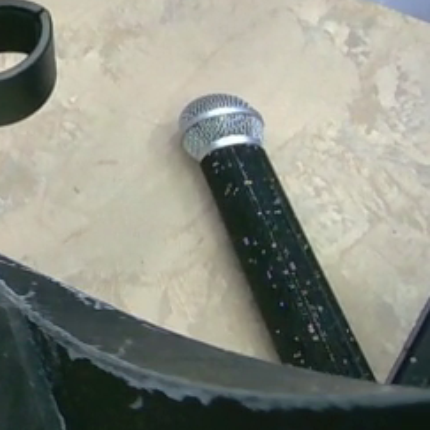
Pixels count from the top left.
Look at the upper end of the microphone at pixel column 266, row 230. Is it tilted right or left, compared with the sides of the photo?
left
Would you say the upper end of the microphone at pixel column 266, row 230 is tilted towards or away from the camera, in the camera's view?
away from the camera
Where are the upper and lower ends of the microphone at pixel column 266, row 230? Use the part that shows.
column 208, row 95 and column 332, row 384
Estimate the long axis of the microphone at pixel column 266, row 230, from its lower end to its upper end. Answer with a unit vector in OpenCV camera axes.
[-0.25, -0.87, 0.42]
